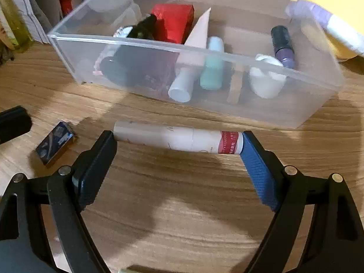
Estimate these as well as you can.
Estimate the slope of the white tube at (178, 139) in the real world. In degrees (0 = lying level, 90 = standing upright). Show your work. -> Ends: left (113, 129); right (244, 144)
Axis, right to left (right, down, forward): x=-0.99, y=-0.12, z=0.02
Up: x=-0.04, y=-0.37, z=-0.93
Result: 4°
